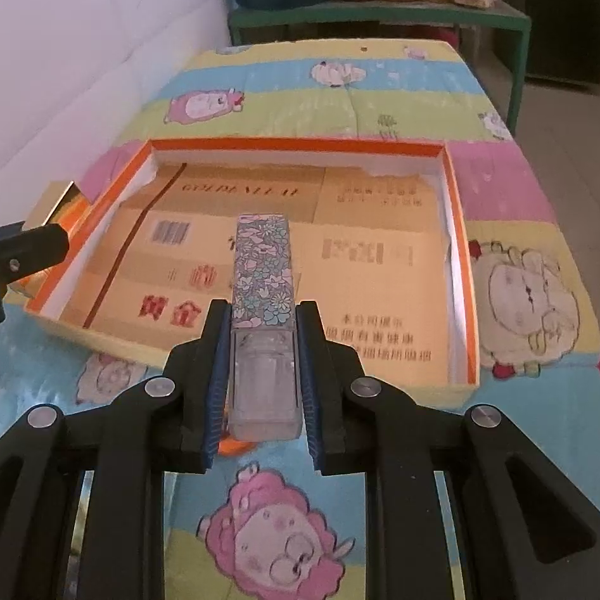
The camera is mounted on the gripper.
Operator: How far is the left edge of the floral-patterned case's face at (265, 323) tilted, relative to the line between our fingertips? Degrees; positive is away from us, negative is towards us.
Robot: 8
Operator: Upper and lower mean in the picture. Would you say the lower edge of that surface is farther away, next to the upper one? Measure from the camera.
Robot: no
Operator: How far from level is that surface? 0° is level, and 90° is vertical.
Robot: 2 degrees
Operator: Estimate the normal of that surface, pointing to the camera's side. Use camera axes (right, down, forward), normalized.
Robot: (-0.06, -0.55, -0.83)
